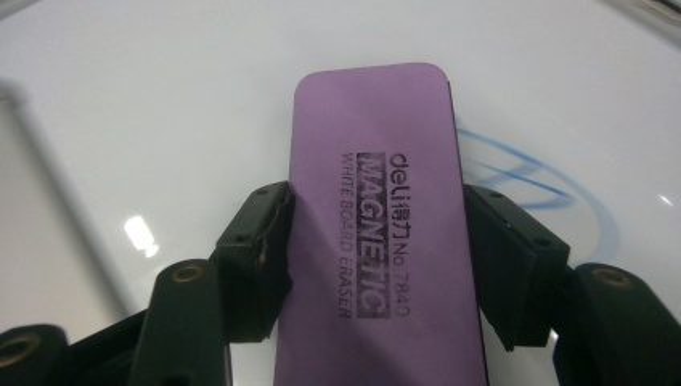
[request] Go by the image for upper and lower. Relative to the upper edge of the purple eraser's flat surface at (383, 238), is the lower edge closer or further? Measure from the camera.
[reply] Closer.
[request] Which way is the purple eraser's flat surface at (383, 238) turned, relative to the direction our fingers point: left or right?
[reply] Left.
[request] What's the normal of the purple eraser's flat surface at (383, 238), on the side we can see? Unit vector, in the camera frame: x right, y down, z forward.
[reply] (-0.11, -0.32, -0.94)
